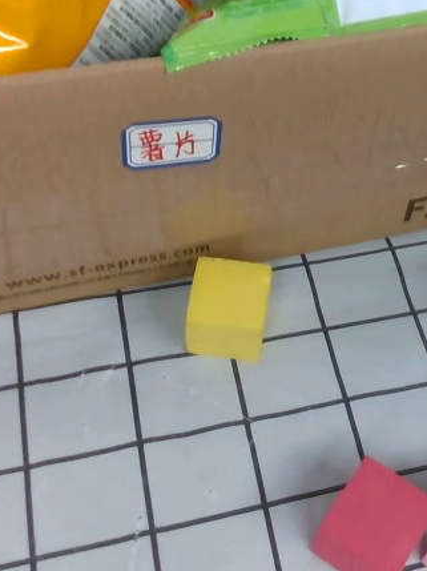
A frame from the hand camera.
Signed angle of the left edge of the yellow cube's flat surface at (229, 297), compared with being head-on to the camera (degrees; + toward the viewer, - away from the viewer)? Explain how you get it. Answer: Normal (right, down, forward): [-0.01, -0.47, -0.88]
Result: 0
